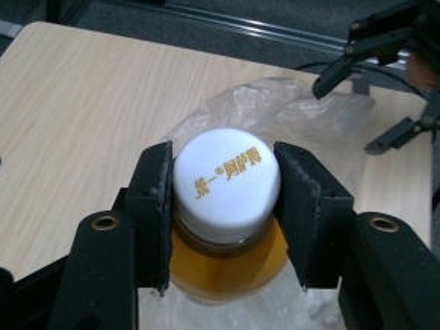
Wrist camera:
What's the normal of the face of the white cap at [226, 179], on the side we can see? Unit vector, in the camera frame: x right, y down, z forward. x=0.05, y=-0.43, z=-0.90
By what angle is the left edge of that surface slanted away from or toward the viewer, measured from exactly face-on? Toward by 4 deg.
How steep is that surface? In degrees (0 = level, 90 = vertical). 4 deg.
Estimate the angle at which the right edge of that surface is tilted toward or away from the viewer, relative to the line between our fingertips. Toward by 1 deg.
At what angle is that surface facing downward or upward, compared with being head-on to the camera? Up by 23 deg.
